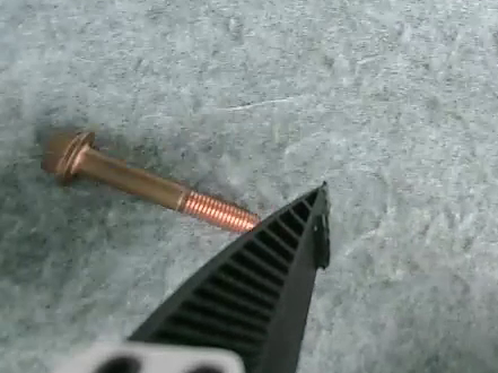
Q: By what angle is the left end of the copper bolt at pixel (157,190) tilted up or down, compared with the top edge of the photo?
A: 21 degrees up
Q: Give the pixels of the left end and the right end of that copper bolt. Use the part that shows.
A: (45,147) and (257,227)
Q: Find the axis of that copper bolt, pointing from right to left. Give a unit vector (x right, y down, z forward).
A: x=-0.92, y=-0.38, z=-0.07
